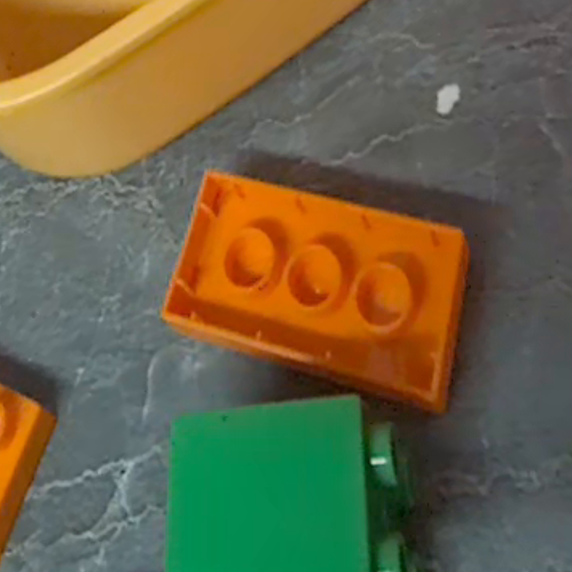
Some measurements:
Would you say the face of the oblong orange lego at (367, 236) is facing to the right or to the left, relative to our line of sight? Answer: left
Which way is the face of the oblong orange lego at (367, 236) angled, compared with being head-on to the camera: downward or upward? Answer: up
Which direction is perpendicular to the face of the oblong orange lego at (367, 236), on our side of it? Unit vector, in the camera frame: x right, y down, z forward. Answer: (-0.31, -0.27, -0.91)
